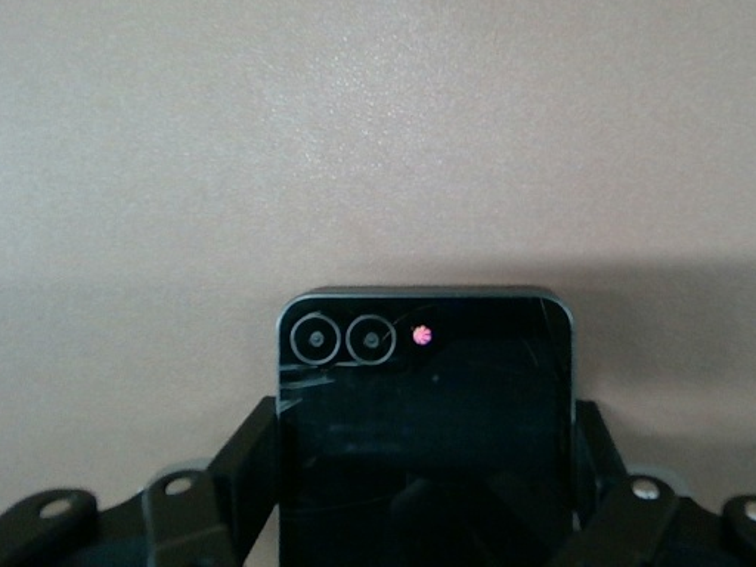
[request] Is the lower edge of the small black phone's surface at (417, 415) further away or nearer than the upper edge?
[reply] further away
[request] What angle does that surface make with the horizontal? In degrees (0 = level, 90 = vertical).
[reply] 4°
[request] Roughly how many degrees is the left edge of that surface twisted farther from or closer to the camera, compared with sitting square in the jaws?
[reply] 1° farther
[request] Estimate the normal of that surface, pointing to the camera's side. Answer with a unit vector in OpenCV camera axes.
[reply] x=-0.18, y=0.08, z=-0.98
